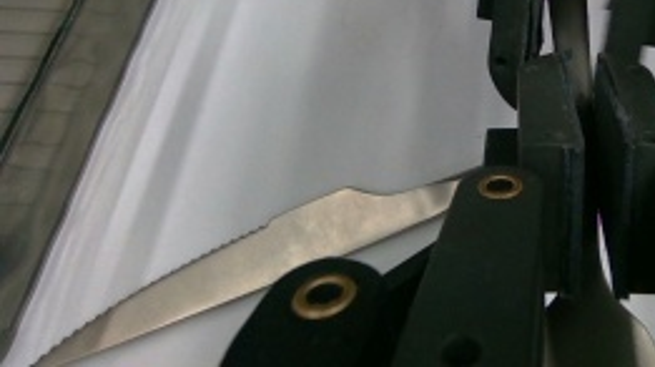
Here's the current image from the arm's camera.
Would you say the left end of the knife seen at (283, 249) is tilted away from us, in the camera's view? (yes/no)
Yes

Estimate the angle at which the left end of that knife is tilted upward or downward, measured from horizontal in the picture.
Down by 22°

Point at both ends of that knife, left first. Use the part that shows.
(36, 351) and (457, 178)

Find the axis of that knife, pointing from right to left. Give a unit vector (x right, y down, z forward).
(-0.92, 0.35, 0.19)

